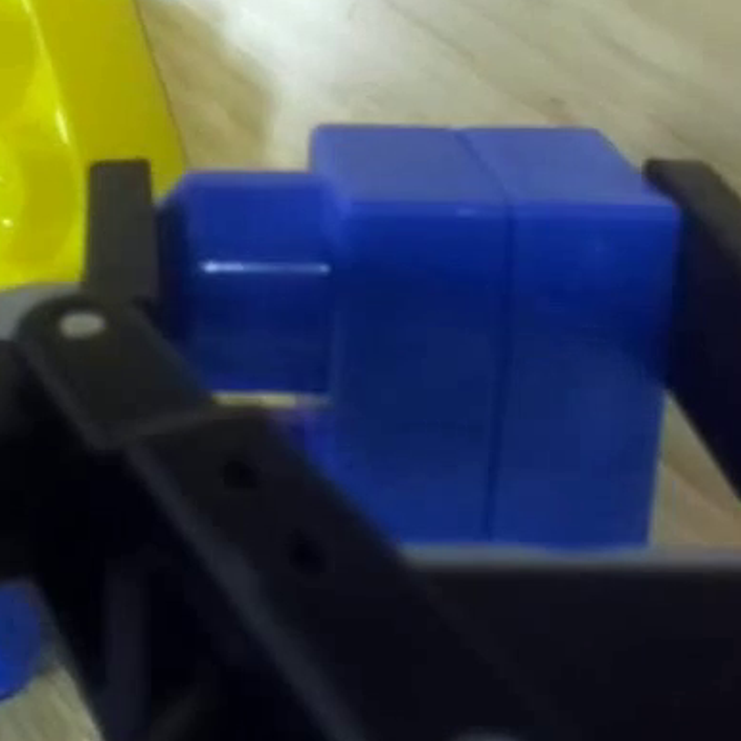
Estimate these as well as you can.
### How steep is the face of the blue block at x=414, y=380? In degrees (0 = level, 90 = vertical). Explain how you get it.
Normal (right, down, forward): x=0.17, y=0.45, z=-0.88
Up: x=-0.50, y=0.08, z=-0.86
Result: 45 deg

